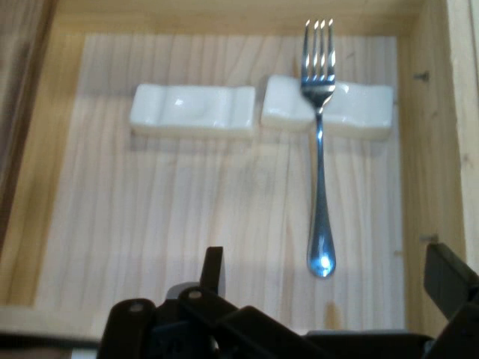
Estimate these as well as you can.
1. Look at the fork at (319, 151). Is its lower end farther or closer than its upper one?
closer
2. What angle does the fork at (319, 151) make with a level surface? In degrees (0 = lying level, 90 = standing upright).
9°
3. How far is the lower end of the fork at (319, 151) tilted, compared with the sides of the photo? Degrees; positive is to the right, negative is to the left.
1
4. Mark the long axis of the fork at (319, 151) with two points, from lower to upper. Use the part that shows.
(322, 277) and (317, 19)
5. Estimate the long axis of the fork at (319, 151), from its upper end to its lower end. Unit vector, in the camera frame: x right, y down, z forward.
[0.00, 0.99, -0.14]
